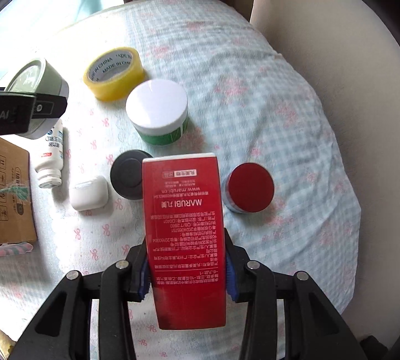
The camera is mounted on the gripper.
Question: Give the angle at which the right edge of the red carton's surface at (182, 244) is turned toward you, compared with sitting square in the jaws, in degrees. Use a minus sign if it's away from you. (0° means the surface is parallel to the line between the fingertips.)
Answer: 2

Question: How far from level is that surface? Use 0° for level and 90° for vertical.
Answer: 1°

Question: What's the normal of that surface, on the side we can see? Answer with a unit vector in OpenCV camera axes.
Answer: (0.06, -0.18, -0.98)

